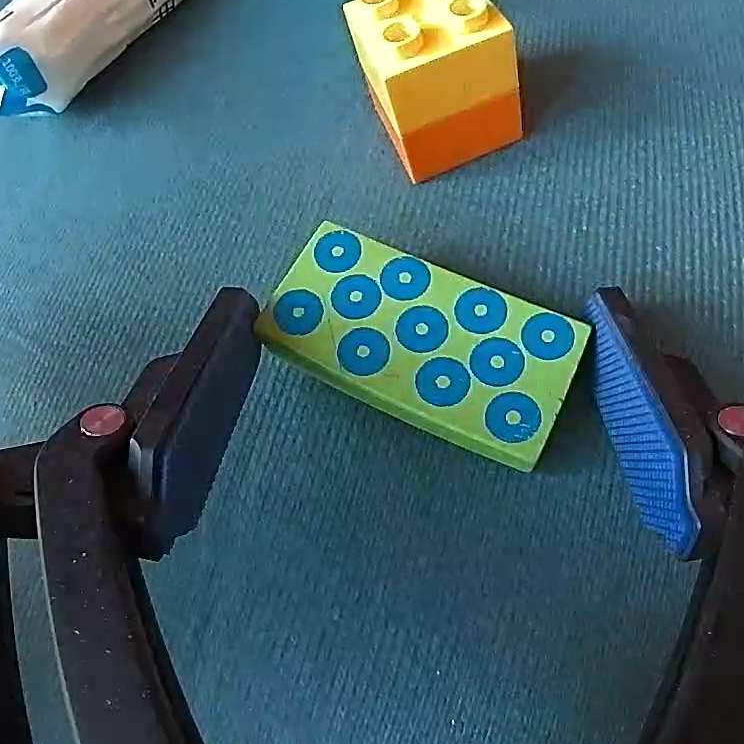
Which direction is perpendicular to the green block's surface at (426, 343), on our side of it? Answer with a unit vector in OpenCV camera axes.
x=-0.13, y=-0.28, z=-0.95
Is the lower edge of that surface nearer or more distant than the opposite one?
Nearer.
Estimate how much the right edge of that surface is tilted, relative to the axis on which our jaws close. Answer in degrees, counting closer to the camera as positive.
4
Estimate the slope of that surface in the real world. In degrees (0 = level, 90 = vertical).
7 deg.
